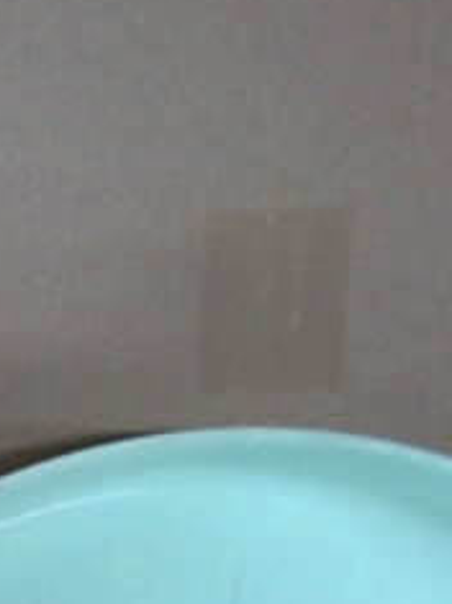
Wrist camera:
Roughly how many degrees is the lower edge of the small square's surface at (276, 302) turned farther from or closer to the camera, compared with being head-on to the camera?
farther by 2°
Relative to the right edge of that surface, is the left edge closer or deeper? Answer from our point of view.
closer
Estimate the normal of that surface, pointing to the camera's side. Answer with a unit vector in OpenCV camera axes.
(0.47, 0.03, -0.88)
